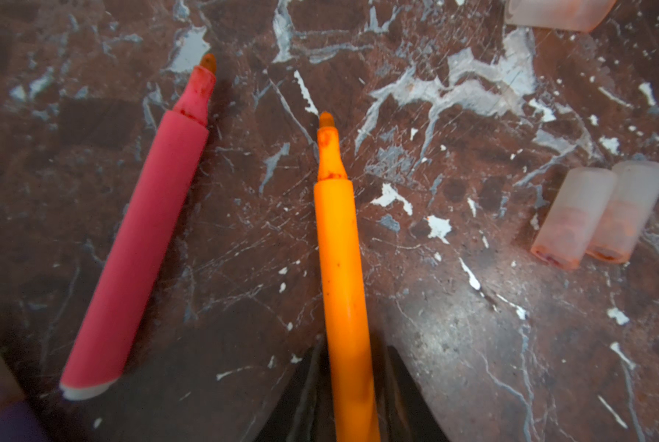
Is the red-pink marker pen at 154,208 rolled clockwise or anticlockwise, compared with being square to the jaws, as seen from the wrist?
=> clockwise
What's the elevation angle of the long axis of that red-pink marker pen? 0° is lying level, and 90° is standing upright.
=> 1°
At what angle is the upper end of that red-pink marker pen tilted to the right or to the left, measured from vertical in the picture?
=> 21° to the right
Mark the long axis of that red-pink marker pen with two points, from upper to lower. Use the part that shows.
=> 213,55 and 80,399
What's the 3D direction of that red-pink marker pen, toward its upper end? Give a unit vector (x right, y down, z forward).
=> x=0.33, y=-0.94, z=0.04
